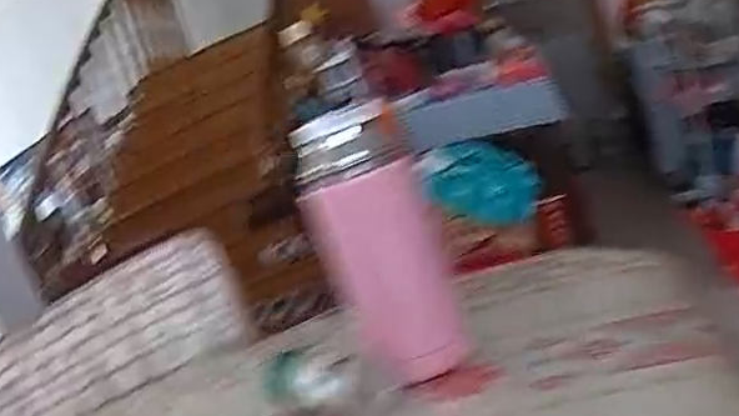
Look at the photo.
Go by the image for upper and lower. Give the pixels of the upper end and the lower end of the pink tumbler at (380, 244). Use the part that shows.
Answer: (333, 110) and (428, 379)
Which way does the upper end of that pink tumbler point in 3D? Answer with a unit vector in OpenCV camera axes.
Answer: [-0.33, -0.94, -0.08]
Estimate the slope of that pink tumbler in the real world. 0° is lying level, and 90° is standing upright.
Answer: 86°
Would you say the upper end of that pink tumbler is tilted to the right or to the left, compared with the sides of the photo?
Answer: Left
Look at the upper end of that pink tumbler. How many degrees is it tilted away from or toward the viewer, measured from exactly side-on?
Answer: Toward by 8°
